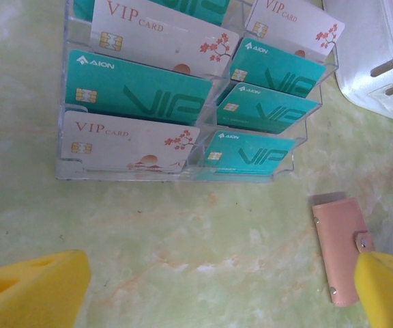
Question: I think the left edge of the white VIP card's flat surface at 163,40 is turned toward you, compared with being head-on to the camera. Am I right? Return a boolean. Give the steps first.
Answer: Normal (right, down, forward): (0.29, 0.71, -0.65)
Result: true

